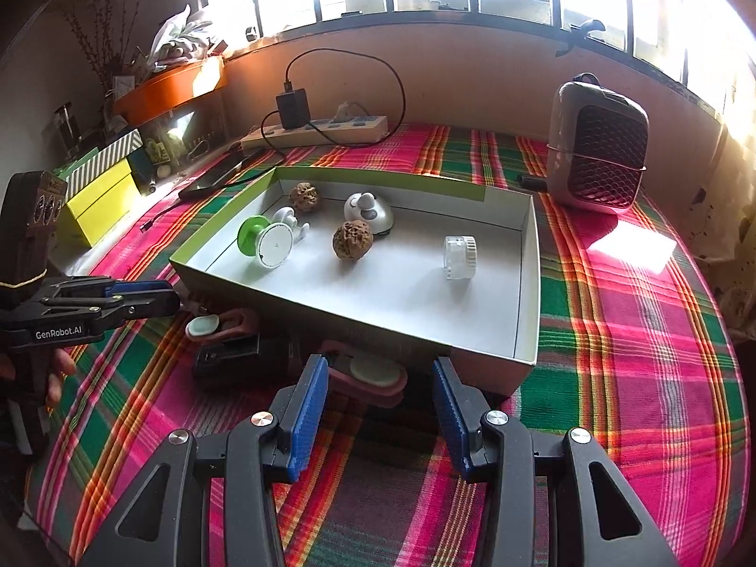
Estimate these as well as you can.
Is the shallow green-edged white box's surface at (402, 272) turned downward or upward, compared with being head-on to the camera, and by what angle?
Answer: 45 degrees upward
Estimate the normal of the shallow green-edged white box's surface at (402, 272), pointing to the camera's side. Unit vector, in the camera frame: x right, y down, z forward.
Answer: [-0.08, -0.67, -0.73]
